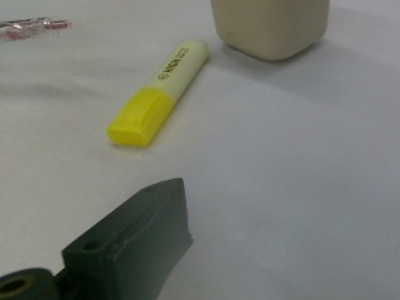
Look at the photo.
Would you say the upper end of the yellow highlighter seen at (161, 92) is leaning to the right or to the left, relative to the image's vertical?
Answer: Right
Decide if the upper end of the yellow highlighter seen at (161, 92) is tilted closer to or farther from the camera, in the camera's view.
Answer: Farther
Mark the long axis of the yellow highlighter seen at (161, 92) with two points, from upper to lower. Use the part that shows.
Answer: (200, 39) and (121, 147)
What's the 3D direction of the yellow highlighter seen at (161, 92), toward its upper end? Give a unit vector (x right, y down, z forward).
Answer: (0.32, -0.68, 0.66)
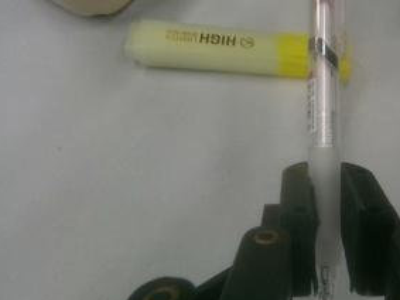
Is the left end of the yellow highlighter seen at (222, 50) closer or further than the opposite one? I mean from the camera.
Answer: Further
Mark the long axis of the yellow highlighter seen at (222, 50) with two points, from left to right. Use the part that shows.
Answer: (124, 40) and (309, 59)
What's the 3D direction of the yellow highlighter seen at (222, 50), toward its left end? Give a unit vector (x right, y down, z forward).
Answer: (-0.97, -0.07, 0.22)
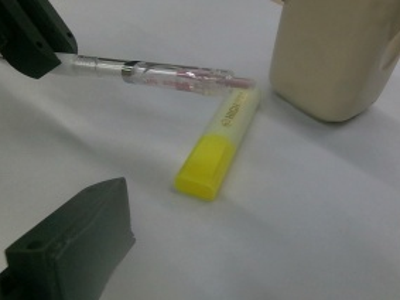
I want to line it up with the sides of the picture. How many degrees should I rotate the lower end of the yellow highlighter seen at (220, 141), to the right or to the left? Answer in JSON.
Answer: {"turn": "right", "degrees": 29}
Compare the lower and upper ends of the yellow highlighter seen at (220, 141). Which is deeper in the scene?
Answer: Upper
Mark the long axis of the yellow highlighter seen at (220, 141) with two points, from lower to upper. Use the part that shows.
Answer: (190, 196) and (251, 85)
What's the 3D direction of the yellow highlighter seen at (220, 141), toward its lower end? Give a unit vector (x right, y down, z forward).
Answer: (-0.36, 0.59, -0.72)
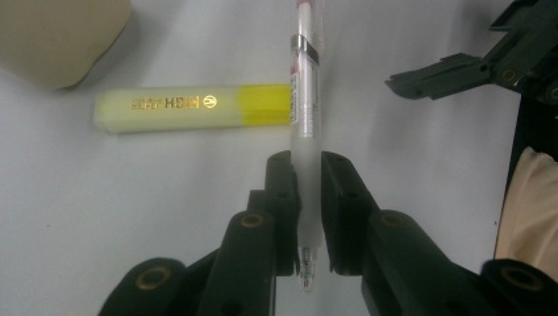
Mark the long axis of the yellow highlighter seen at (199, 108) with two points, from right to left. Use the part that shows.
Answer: (289, 106) and (92, 110)
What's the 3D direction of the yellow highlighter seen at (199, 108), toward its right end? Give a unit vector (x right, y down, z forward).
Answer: (0.99, -0.04, 0.12)
